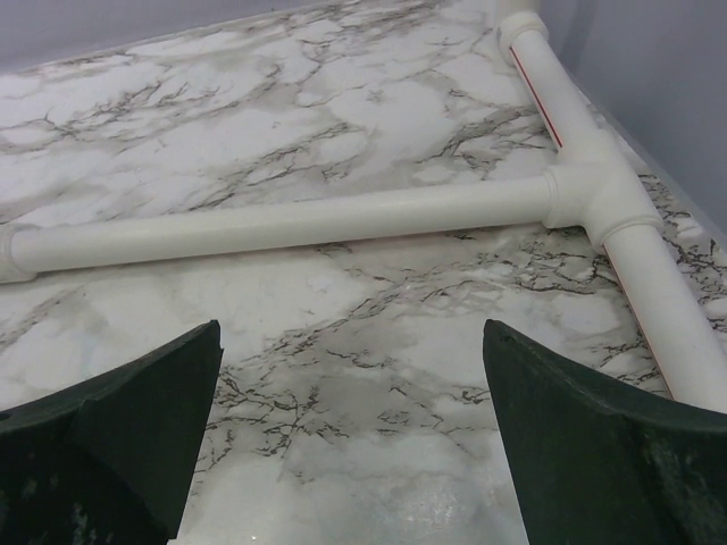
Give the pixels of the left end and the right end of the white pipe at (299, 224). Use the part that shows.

(9, 255) and (549, 199)

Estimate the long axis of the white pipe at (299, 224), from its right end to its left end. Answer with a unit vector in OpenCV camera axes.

[-0.99, 0.10, 0.04]

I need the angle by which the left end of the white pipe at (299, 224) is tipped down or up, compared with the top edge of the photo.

Down by 6°

